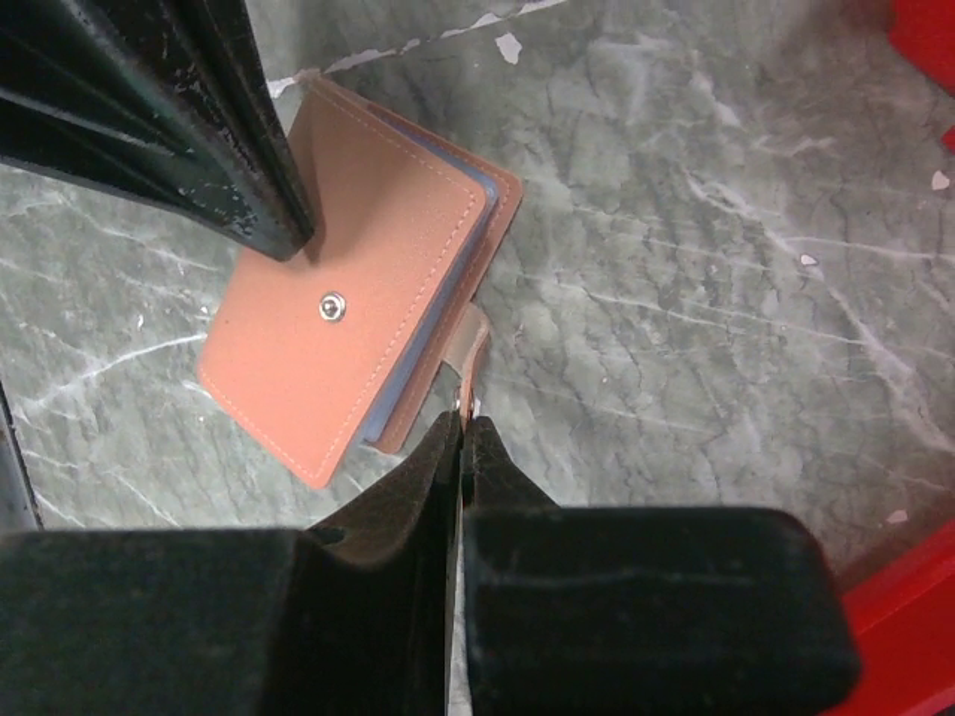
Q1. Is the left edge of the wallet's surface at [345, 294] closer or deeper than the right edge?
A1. Deeper.

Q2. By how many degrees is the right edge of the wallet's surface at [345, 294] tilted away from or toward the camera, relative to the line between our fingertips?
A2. Toward by 21 degrees.

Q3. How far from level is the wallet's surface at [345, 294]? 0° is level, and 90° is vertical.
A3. 7 degrees.

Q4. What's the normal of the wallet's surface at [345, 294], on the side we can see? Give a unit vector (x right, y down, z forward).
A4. [-0.37, 0.10, -0.92]

